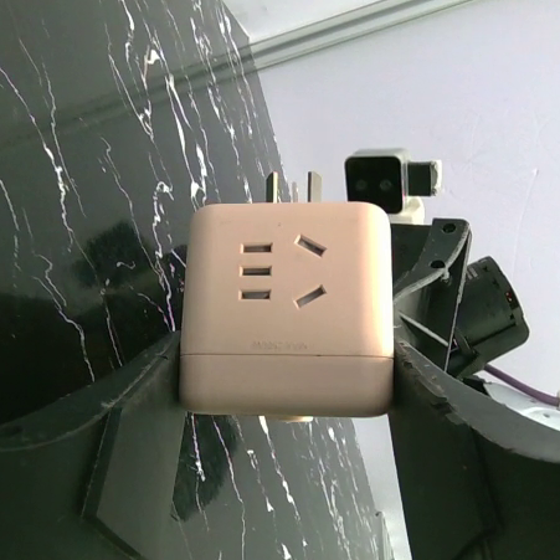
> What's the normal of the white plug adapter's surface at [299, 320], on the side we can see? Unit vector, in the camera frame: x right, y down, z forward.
x=-0.08, y=-0.29, z=-0.95
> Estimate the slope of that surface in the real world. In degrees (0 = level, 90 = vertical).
79°
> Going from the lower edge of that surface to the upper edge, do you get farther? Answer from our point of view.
yes
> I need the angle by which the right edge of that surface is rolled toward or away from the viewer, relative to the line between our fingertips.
3° toward the viewer
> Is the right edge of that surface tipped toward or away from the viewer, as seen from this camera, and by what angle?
2° toward the viewer
